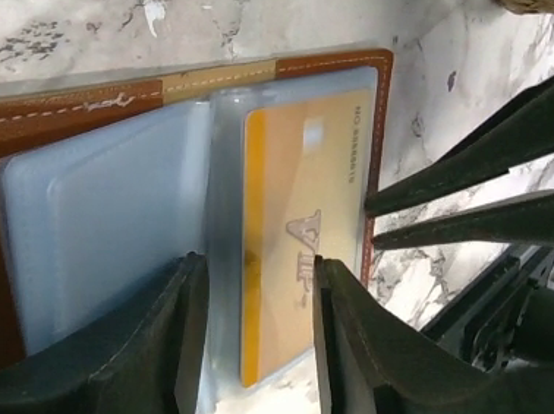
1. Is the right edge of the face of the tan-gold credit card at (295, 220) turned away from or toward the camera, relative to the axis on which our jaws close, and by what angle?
50° away
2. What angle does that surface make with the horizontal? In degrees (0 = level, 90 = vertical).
1°
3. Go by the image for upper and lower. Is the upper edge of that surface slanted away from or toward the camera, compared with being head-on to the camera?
toward
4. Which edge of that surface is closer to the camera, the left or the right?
left
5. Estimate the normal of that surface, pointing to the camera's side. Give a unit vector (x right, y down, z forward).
[0.76, 0.28, -0.59]
